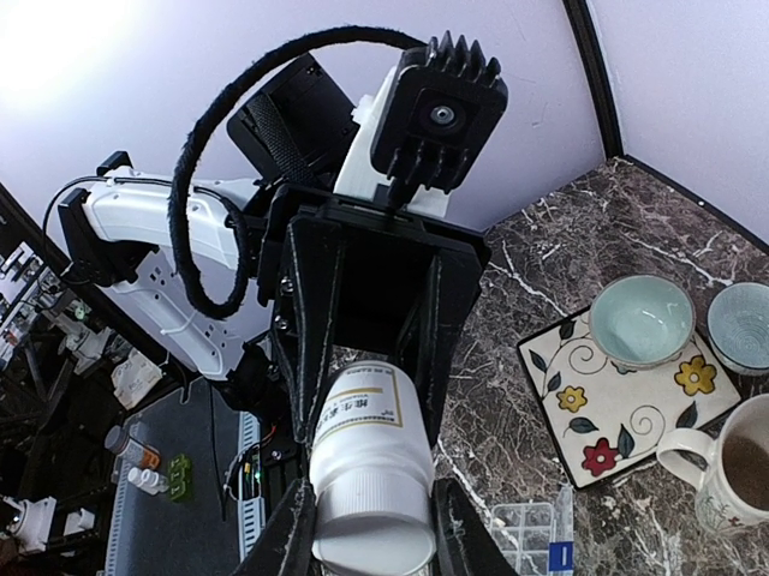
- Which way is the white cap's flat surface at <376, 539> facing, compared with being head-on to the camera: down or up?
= Down
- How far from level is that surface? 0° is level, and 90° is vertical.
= 63°
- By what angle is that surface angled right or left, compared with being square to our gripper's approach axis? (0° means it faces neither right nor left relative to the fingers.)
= 0°
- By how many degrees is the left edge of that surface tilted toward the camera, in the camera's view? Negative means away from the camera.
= 0
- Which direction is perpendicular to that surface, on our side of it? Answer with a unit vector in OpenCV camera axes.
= x=0.02, y=0.20, z=-0.98
